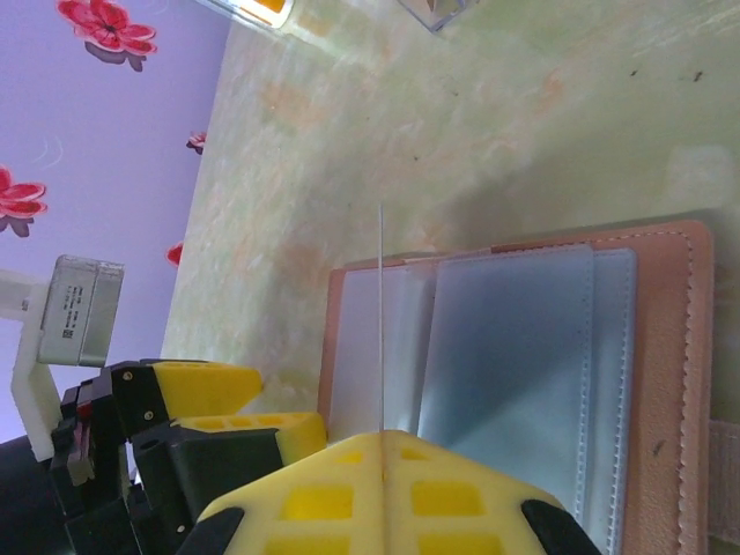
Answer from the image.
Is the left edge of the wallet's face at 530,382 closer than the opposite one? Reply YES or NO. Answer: NO
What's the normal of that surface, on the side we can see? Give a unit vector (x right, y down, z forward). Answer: (-0.79, -0.21, -0.57)
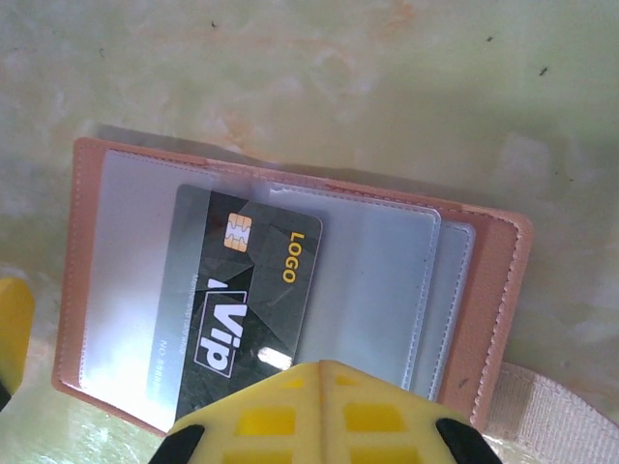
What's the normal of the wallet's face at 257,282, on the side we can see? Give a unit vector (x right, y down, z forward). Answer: (-0.30, 0.05, -0.95)
